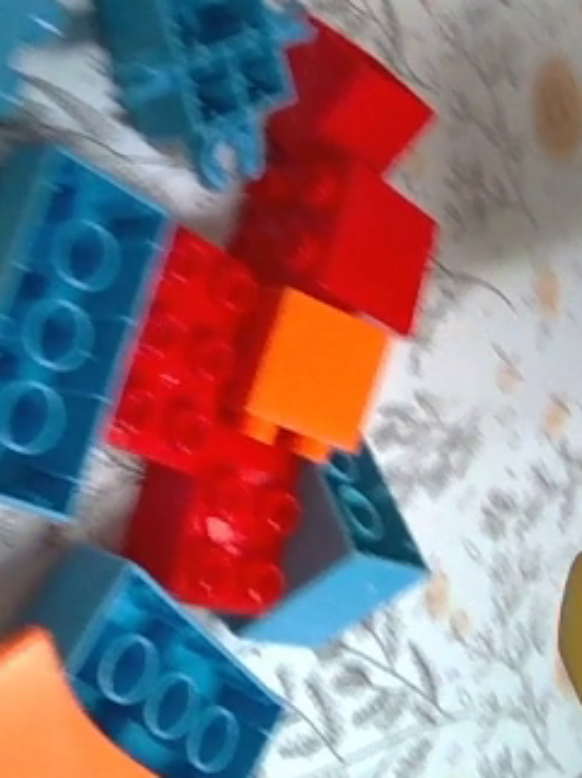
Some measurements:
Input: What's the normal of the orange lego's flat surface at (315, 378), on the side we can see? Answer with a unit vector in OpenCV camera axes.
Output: x=0.63, y=0.12, z=-0.77
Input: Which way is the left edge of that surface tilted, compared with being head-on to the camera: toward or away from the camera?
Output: toward
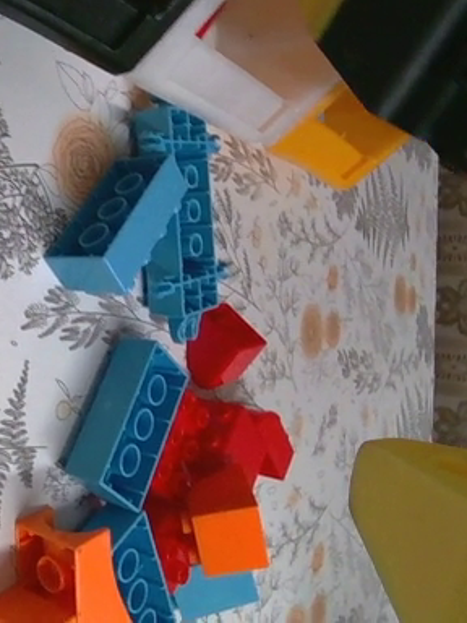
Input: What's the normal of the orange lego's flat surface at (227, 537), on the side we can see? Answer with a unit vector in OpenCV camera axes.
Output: x=0.19, y=0.29, z=-0.94
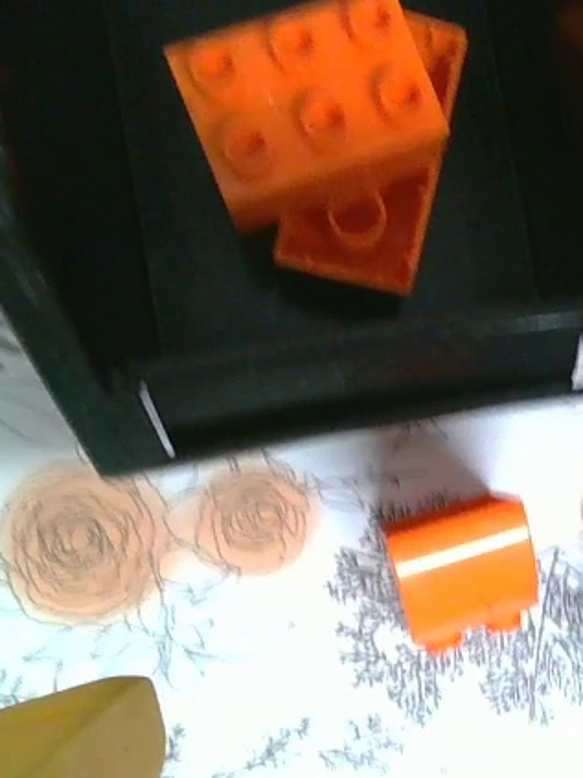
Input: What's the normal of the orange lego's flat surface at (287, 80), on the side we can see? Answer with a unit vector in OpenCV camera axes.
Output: x=-0.07, y=-0.04, z=-1.00
